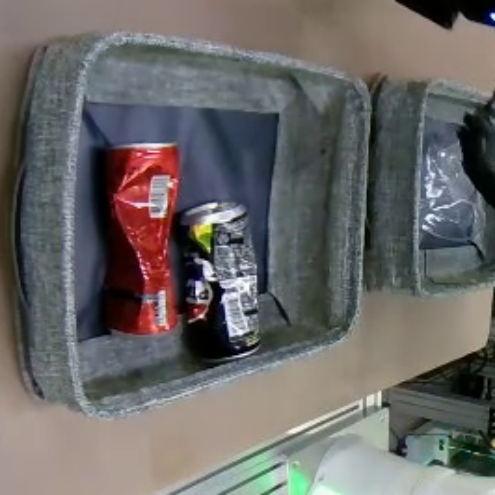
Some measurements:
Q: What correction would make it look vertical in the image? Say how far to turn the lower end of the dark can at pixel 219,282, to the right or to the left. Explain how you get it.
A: Ends: lower 228,360; upper 213,203
Result: turn it 5° to the left
